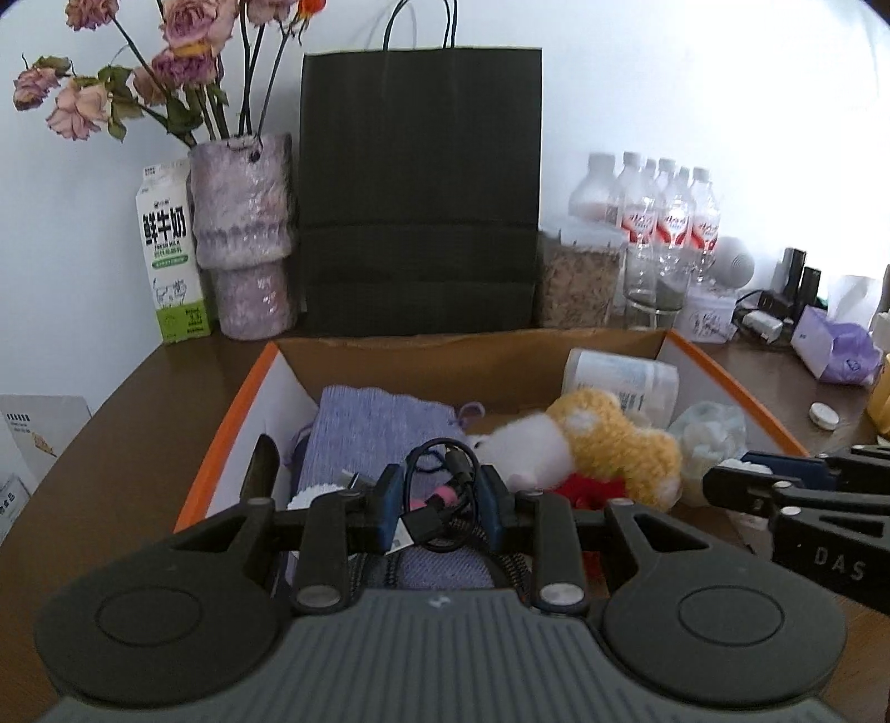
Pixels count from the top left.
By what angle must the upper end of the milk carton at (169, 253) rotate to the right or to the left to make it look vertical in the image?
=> Turn it right by 11°
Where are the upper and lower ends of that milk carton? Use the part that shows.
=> (156, 164) and (190, 340)
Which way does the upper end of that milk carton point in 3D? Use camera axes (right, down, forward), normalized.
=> x=-0.03, y=-0.89, z=-0.46
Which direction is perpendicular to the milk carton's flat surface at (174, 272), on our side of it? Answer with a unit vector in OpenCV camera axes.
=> x=0.32, y=0.43, z=-0.84
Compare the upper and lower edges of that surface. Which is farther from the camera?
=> Lower
